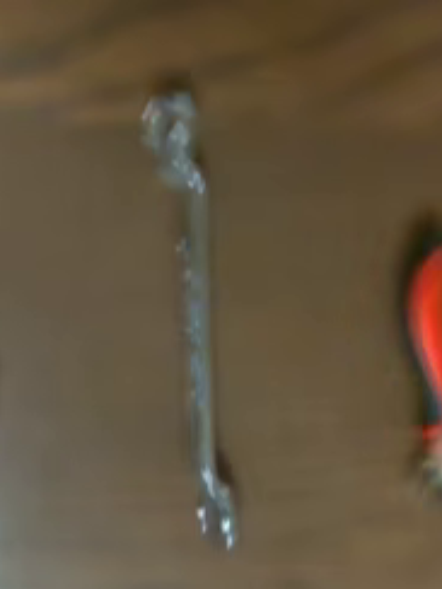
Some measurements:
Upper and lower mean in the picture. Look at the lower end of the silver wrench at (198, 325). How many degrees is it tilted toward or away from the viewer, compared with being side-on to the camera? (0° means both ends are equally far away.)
Away from the viewer by 7°.

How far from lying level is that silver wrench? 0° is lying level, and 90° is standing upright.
1°.

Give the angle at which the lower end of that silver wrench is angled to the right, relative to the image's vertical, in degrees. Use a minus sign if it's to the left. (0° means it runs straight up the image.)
4

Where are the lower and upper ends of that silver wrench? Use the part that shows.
(212, 547) and (181, 90)

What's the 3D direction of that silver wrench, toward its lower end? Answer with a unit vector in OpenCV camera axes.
x=0.08, y=0.99, z=0.08

